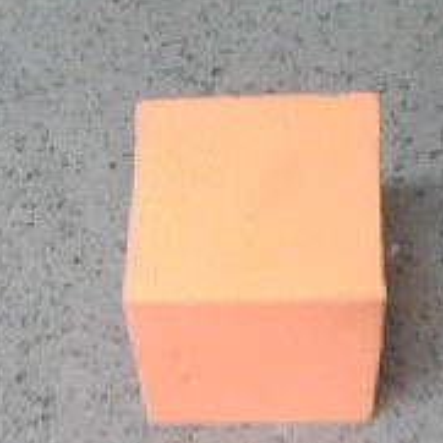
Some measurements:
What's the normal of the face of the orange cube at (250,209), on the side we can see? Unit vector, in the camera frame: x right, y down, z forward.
(-0.05, -0.61, -0.79)
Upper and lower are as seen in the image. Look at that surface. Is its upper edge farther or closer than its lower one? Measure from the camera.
Farther.
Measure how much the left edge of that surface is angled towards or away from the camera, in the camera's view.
2° away from the camera.
